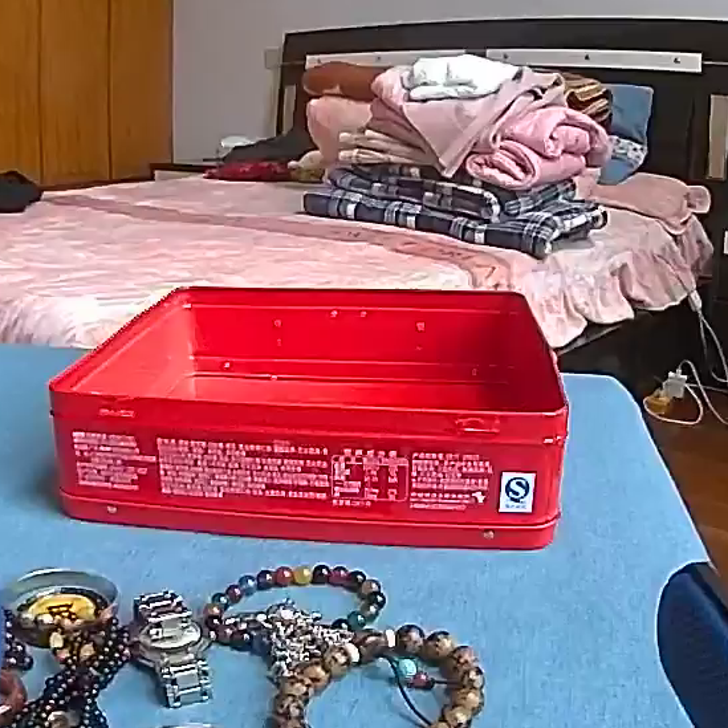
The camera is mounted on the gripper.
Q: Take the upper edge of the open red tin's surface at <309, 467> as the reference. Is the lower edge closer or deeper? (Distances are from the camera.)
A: Deeper
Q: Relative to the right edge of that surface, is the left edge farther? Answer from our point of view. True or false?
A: True
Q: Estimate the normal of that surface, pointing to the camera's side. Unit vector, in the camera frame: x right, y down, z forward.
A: x=-0.09, y=0.29, z=-0.95
